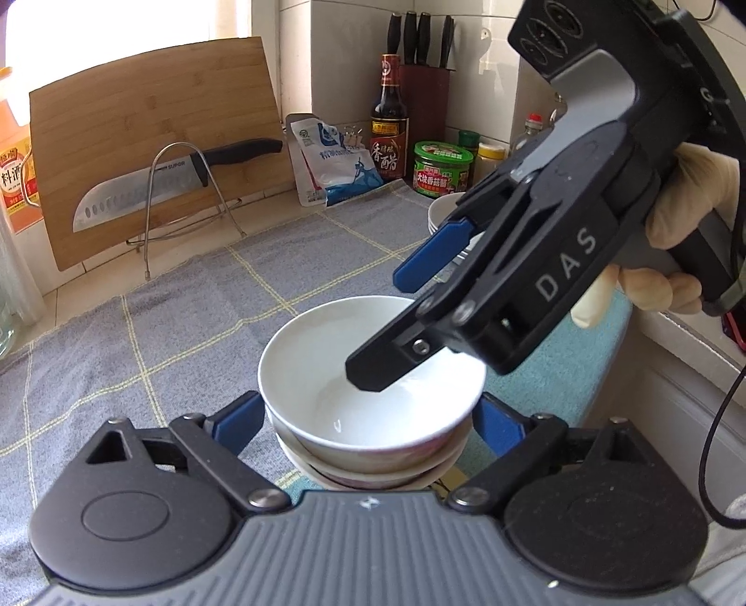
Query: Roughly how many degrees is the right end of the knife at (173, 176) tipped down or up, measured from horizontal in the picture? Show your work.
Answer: Ends: right (281, 141); left (70, 224)
Result: 22° up
